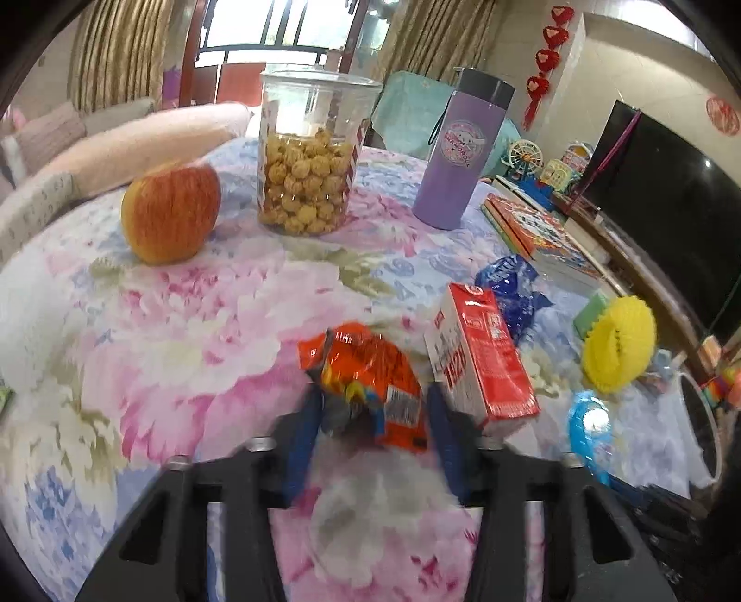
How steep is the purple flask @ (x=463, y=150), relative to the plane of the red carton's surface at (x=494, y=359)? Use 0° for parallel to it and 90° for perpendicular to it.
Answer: 88 degrees.
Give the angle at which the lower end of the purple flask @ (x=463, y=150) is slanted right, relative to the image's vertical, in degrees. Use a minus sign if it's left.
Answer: -20
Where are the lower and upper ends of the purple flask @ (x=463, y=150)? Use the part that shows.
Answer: (x=434, y=227) and (x=489, y=74)
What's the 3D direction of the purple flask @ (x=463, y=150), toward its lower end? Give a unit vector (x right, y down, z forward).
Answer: [-0.20, 0.72, 0.66]
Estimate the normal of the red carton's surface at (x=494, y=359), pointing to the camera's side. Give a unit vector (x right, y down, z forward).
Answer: [0.19, -0.70, -0.69]
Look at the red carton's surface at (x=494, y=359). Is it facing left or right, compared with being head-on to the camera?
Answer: Right.
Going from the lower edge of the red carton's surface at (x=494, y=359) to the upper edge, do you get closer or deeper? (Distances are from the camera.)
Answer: Deeper.
